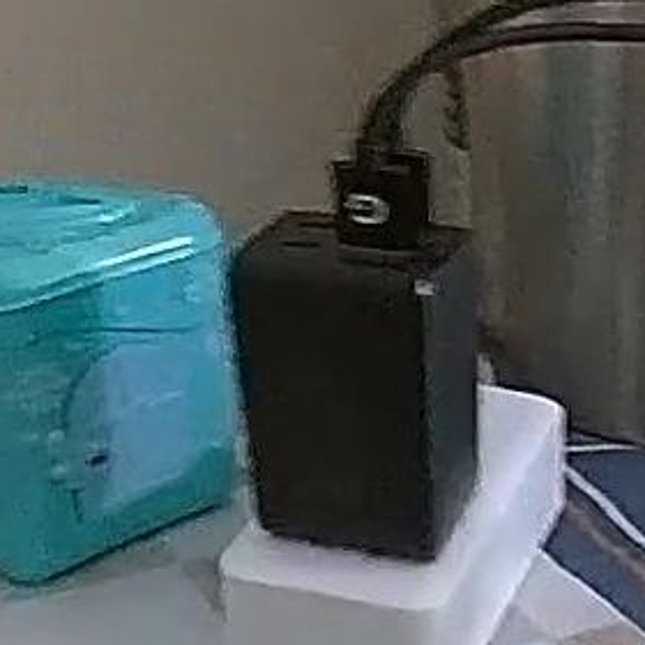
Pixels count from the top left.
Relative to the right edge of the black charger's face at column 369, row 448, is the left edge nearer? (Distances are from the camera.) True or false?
false
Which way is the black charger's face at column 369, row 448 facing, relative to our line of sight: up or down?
down
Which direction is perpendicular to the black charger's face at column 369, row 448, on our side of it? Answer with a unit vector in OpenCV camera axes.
[-0.27, 0.38, -0.88]
